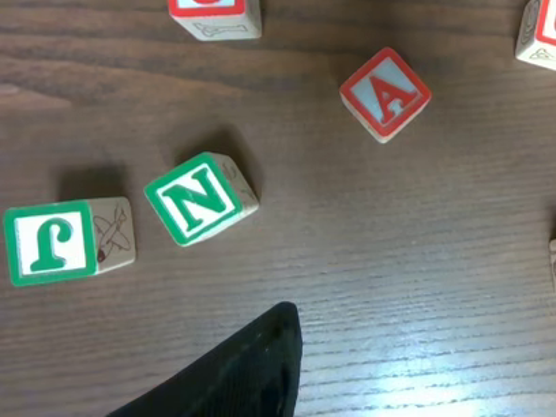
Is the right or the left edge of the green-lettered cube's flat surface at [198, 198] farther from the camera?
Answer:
The left edge
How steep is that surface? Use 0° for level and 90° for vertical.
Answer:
0°
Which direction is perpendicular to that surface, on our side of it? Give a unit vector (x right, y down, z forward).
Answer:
(-0.18, 0.06, -0.98)
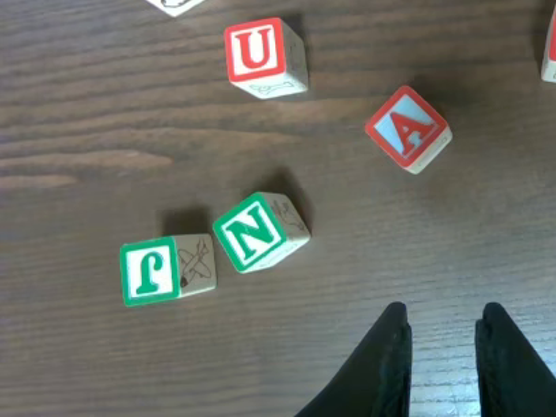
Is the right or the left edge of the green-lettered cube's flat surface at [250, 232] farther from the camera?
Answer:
The left edge
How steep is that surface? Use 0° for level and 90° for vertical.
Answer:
1°
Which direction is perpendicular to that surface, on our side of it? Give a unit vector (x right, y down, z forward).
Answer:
(-0.43, -0.02, -0.90)
